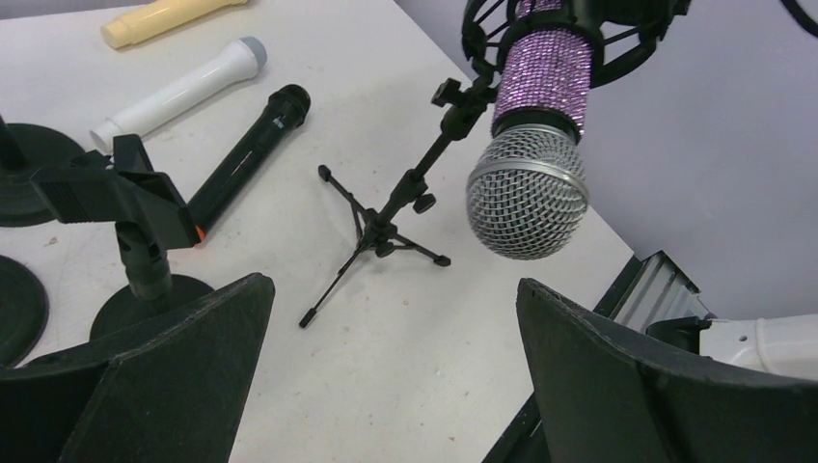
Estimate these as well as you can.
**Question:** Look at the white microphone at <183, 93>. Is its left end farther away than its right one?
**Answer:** no

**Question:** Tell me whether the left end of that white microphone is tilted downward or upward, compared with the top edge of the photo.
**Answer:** down

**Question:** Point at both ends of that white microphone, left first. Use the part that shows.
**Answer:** <94, 144> and <264, 47>

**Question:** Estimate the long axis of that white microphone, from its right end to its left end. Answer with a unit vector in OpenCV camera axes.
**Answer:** x=-0.51, y=0.64, z=-0.57

